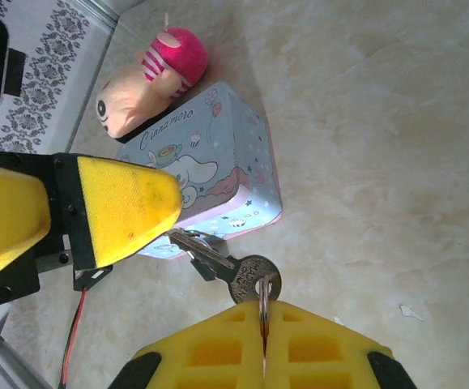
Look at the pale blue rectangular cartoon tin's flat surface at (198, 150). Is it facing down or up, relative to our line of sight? Up
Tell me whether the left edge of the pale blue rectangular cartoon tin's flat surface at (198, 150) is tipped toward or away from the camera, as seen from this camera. Away
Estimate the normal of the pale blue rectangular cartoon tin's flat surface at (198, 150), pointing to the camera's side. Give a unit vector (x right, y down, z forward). x=-0.62, y=-0.30, z=-0.73
